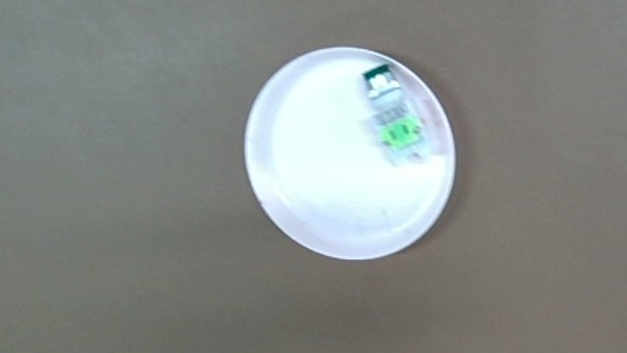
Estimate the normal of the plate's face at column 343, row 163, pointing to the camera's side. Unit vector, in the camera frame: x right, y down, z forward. (-0.32, 0.17, -0.93)
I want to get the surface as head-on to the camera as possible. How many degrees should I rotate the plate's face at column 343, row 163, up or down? Turn it 9 deg up.
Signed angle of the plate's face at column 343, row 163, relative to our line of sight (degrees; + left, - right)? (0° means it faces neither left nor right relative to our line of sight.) 17
